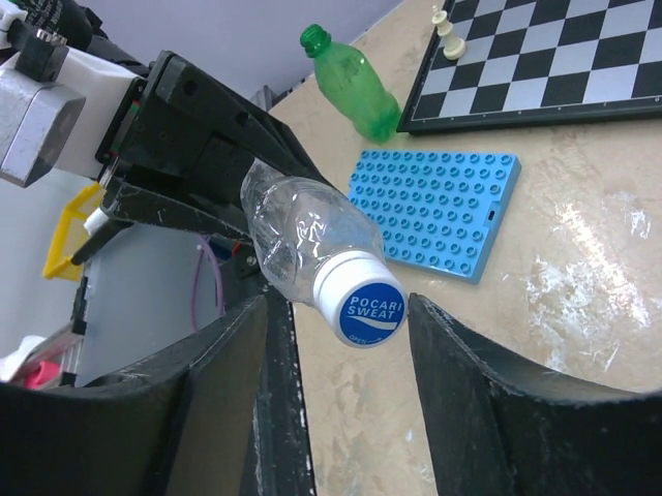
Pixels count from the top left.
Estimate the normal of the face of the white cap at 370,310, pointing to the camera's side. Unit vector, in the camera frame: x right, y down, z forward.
(0.30, 0.33, -0.89)
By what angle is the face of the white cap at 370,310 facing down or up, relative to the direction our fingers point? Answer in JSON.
{"direction": "up", "degrees": 29}
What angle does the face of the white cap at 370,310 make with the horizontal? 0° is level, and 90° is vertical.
71°
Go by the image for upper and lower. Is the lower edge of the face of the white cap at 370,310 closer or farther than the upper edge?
farther
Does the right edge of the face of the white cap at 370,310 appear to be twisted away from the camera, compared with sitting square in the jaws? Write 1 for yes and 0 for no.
1
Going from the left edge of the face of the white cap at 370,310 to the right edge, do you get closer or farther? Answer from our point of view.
farther
